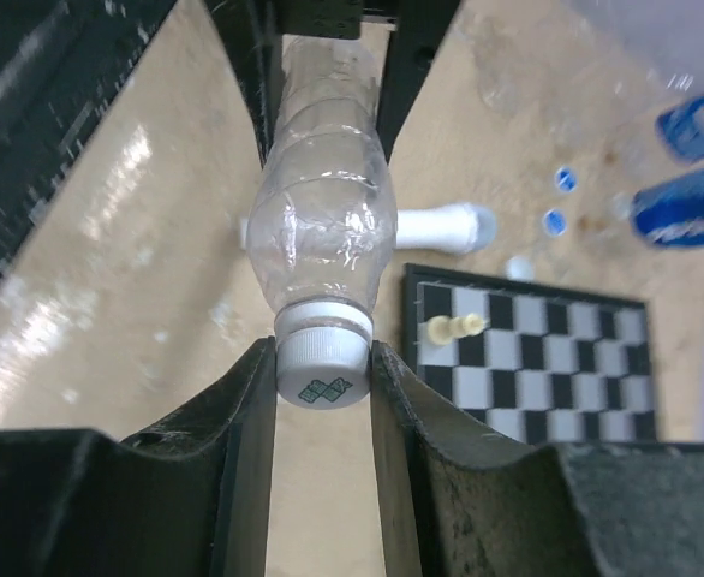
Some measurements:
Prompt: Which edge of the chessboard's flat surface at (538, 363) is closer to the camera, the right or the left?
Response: The left edge

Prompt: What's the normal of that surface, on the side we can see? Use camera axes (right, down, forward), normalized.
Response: x=0.42, y=-0.20, z=-0.89

